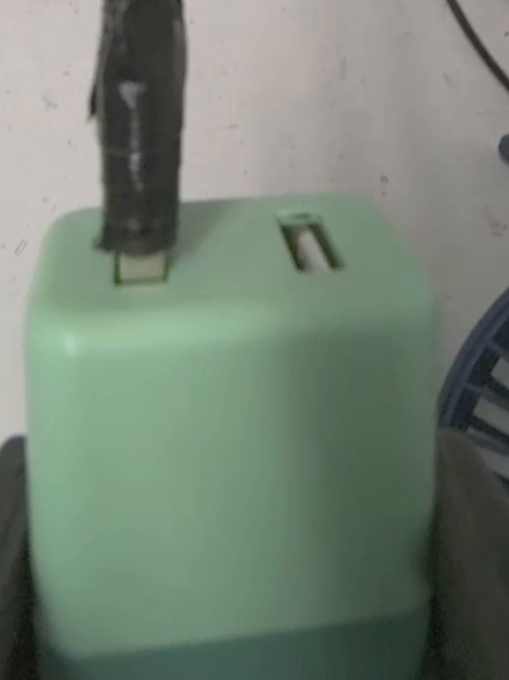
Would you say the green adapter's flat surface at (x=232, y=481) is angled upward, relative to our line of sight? nope
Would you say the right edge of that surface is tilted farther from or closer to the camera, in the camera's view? farther
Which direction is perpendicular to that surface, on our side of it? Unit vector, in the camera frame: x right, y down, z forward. (0.18, 0.42, -0.89)
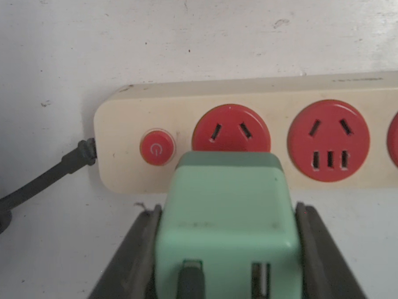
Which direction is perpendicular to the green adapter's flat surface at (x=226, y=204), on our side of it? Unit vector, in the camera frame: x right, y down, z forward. (-0.03, -0.85, -0.52)
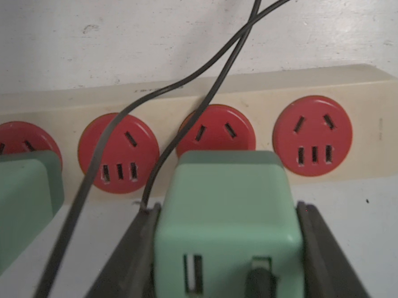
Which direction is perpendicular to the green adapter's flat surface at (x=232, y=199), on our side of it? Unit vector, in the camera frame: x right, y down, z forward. (-0.02, -0.91, -0.41)
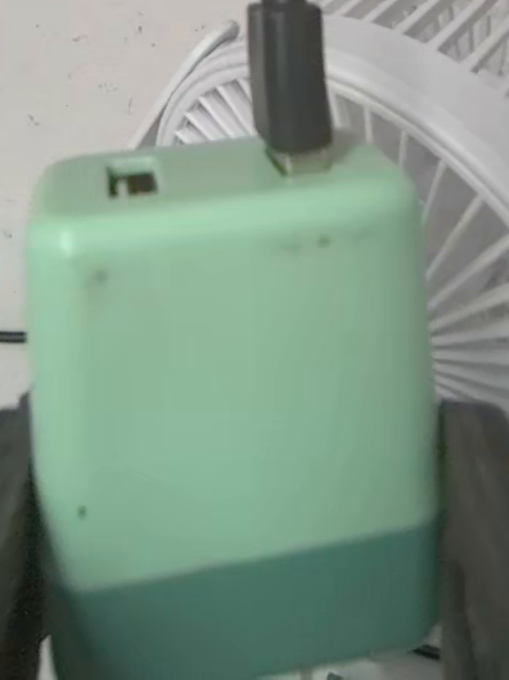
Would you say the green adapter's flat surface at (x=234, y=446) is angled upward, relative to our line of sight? nope
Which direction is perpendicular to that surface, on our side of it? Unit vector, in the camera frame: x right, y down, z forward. (0.20, 0.31, -0.93)
